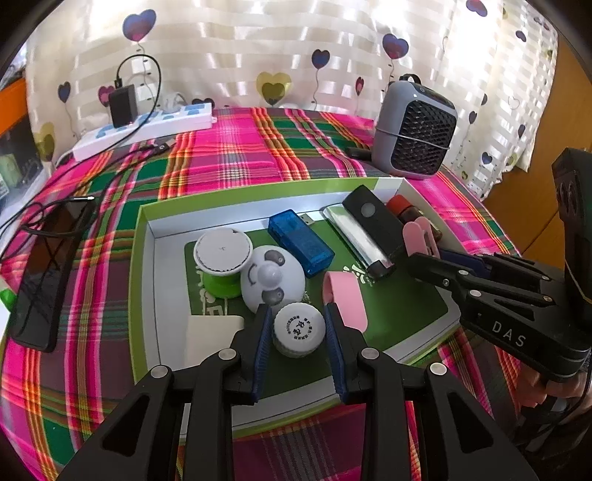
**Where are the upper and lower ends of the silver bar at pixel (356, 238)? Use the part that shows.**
(328, 206) and (384, 271)

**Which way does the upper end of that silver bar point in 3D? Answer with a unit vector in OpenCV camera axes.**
x=-0.50, y=-0.70, z=0.51

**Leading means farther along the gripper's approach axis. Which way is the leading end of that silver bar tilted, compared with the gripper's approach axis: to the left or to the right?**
to the left

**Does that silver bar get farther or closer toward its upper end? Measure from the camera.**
farther

